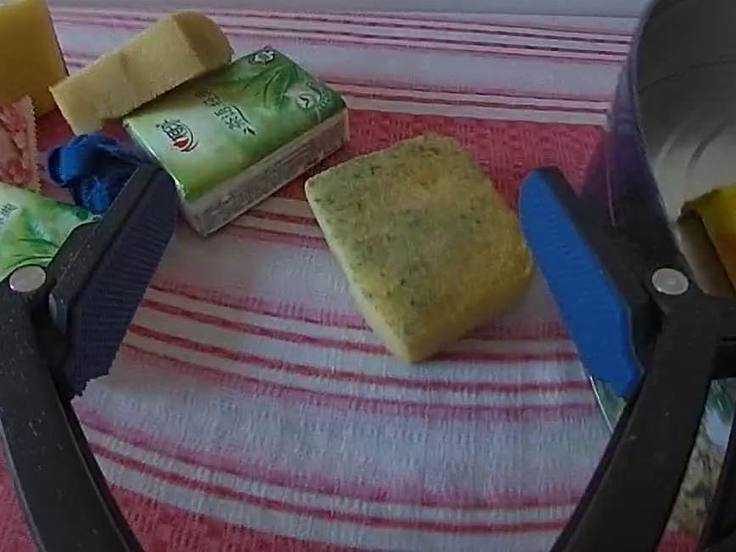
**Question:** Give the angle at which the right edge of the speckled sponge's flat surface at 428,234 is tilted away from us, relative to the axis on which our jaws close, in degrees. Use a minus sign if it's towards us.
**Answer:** -2

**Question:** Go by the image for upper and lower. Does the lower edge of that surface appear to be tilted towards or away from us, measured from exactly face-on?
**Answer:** towards

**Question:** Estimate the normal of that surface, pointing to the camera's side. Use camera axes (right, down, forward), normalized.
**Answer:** x=0.02, y=-0.46, z=-0.89

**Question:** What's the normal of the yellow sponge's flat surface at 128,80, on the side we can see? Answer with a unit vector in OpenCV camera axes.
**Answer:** x=0.03, y=0.54, z=-0.84

